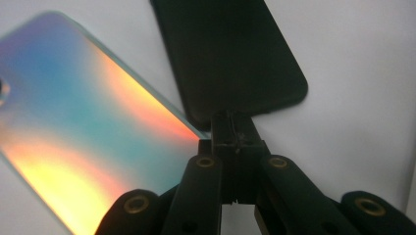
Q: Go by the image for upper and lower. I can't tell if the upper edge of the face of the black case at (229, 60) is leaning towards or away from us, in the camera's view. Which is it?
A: Away
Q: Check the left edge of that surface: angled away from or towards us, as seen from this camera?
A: Towards
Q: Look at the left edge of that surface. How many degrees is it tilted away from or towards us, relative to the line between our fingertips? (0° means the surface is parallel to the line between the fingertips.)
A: Towards by 4°
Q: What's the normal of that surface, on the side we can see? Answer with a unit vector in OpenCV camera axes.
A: x=0.07, y=-0.31, z=-0.95
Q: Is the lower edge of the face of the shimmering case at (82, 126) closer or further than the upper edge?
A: Closer
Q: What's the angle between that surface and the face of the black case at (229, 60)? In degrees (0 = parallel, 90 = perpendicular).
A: 2°
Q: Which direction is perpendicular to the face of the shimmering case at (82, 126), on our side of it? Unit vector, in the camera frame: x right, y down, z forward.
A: x=0.10, y=-0.33, z=-0.94
